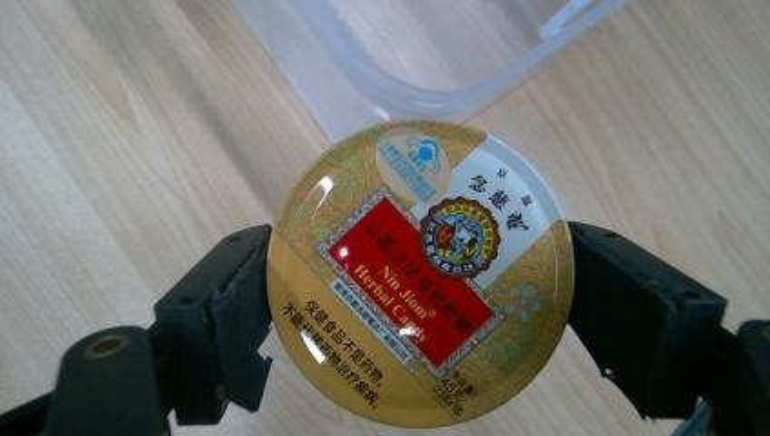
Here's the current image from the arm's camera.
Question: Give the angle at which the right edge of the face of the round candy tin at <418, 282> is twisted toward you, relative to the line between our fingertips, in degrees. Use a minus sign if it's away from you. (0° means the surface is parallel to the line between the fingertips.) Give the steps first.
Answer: Normal (right, down, forward): (0.00, -0.02, -1.00)
Line between the fingertips: (1.00, 0.01, 0.01)
Result: 0

